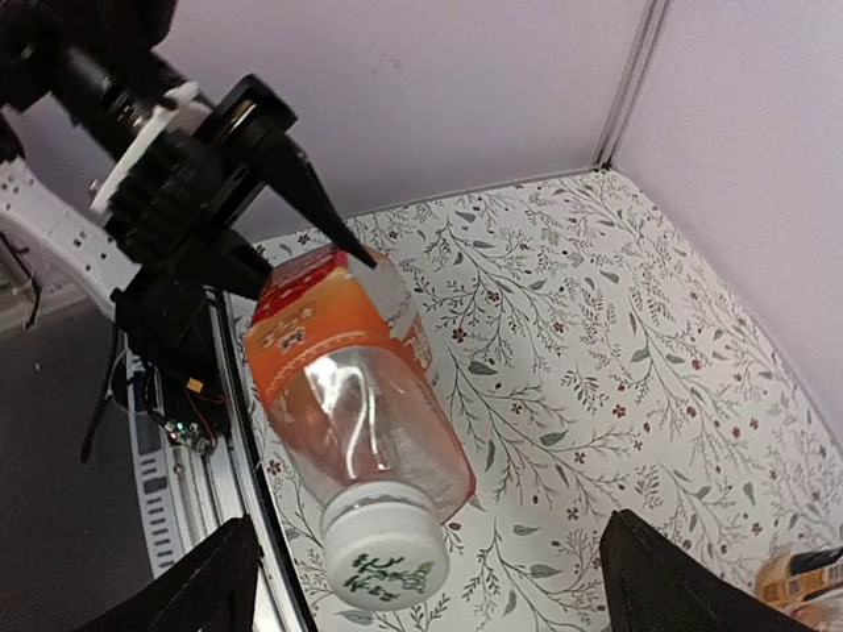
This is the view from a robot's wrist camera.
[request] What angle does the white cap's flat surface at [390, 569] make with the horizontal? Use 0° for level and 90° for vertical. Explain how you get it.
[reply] Normal (right, down, forward): x=0.14, y=0.32, z=-0.94
Up: x=0.07, y=-0.59, z=-0.81
Result: 55 degrees
